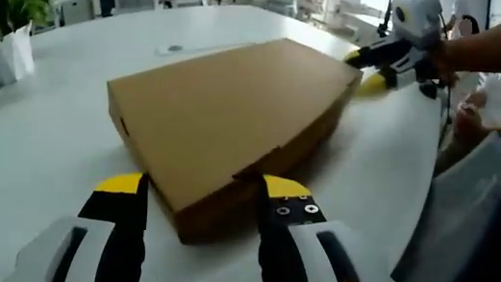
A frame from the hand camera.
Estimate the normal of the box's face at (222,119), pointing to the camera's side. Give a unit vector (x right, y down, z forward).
[0.18, -0.66, -0.73]
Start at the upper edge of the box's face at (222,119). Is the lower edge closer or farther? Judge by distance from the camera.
Closer
